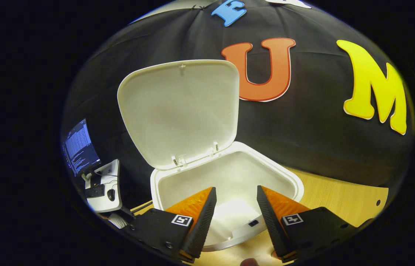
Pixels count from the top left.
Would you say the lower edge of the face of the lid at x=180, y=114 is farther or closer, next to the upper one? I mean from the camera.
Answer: farther
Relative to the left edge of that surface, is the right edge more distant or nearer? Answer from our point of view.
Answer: more distant
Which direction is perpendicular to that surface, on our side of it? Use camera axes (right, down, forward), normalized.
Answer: (0.36, 0.41, -0.84)
